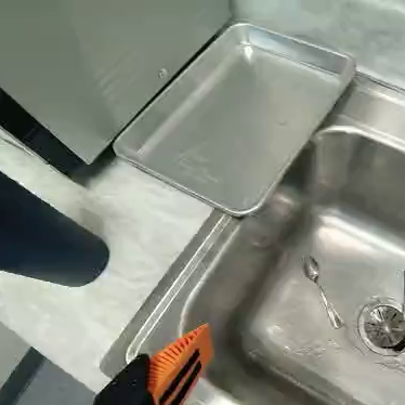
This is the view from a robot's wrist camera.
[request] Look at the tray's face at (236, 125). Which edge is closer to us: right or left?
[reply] The right edge.
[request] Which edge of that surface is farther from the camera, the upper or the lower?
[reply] The upper edge.
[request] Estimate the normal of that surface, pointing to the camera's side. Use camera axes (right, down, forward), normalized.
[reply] x=-0.34, y=-0.52, z=-0.78
